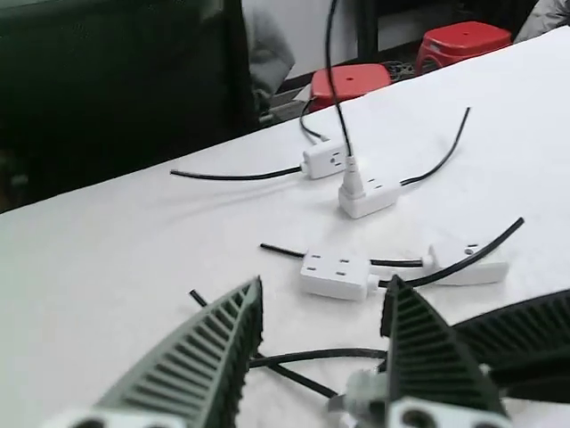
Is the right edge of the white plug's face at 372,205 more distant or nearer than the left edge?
More distant
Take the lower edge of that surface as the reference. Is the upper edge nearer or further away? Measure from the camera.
Nearer
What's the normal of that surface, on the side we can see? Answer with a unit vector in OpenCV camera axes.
[0.33, 0.31, -0.89]
